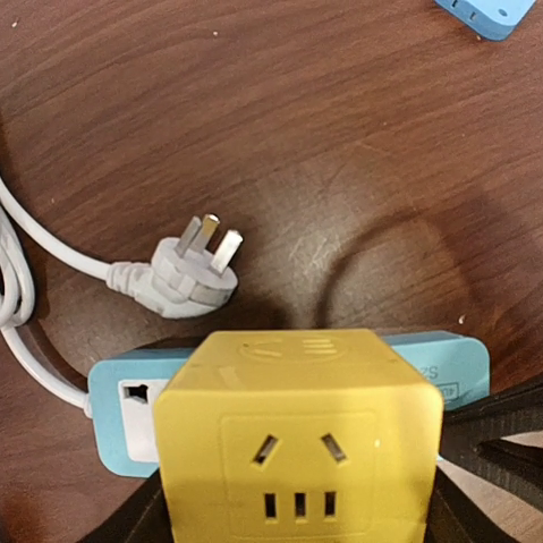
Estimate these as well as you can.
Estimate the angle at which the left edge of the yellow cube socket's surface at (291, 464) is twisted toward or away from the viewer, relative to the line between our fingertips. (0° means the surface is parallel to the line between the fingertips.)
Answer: 3° toward.
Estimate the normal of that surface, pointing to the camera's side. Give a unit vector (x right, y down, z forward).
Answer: (-0.02, -0.03, -1.00)
